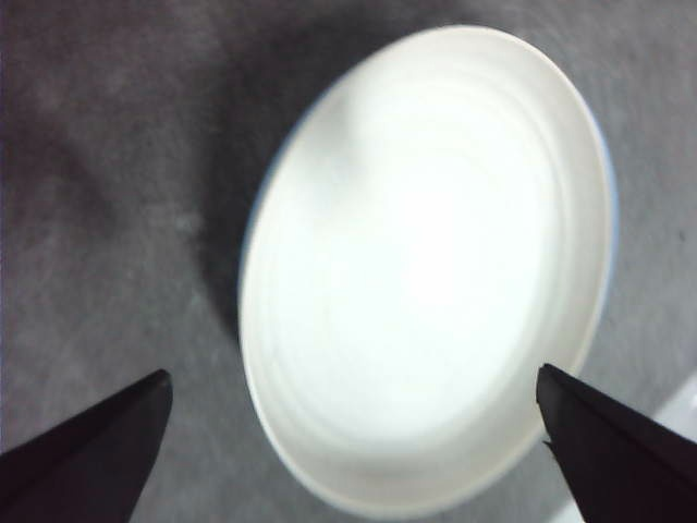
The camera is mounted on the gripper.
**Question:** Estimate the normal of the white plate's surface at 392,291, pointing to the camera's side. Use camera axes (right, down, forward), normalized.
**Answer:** [0.48, 0.21, -0.85]

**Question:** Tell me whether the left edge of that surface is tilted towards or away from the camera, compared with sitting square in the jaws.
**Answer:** Towards

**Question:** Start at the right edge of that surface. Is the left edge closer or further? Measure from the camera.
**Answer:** Closer

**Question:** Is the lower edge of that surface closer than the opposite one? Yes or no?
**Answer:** No

